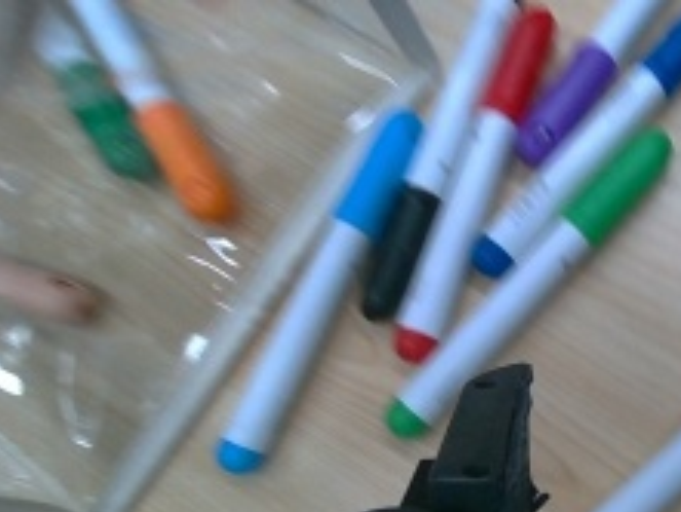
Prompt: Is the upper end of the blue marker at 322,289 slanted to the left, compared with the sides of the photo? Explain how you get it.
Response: Ends: upper 412,113; lower 231,472
Result: no

